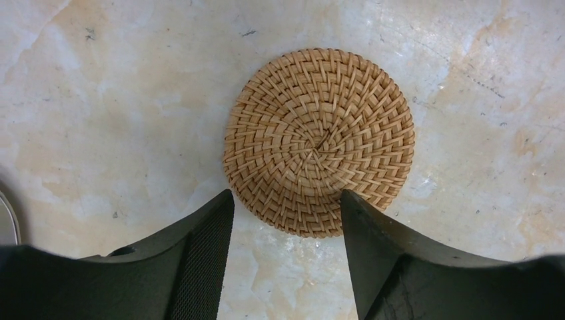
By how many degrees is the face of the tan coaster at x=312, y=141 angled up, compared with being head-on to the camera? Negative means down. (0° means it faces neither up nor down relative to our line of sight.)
-8

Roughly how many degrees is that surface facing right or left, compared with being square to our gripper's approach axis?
5 degrees left

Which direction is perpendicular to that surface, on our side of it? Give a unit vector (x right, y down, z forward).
x=-0.09, y=0.20, z=-0.98

